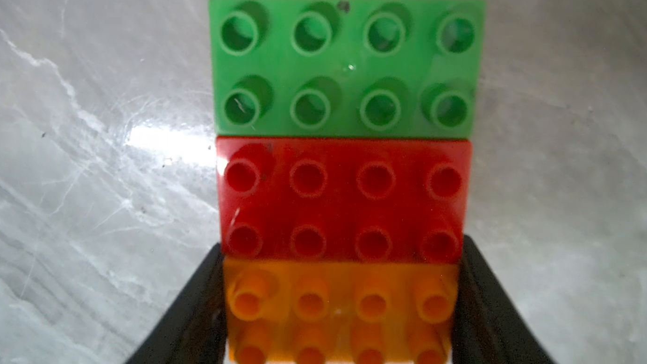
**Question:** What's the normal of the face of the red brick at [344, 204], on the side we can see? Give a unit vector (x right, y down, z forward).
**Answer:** (0.00, 0.44, -0.90)

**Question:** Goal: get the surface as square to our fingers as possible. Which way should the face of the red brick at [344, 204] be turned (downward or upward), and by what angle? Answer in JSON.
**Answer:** {"turn": "down", "degrees": 17}

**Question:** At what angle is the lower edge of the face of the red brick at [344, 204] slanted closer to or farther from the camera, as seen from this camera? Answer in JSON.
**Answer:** {"direction": "farther", "degrees": 30}

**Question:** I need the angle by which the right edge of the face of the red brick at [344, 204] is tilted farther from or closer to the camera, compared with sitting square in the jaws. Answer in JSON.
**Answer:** {"direction": "closer", "degrees": 1}

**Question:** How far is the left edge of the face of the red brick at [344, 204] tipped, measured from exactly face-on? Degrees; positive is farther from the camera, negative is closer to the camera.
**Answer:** -4

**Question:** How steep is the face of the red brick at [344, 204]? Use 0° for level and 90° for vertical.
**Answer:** 2 degrees.

